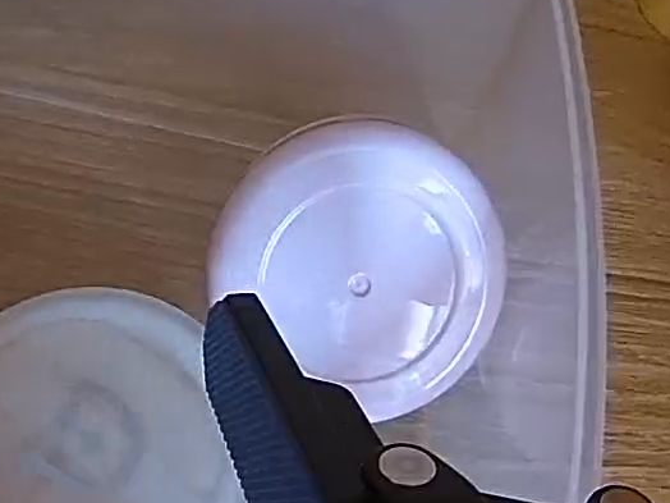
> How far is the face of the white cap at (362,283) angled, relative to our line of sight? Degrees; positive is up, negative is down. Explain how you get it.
Normal (right, down, forward): (0.03, 0.29, -0.96)
Result: -19
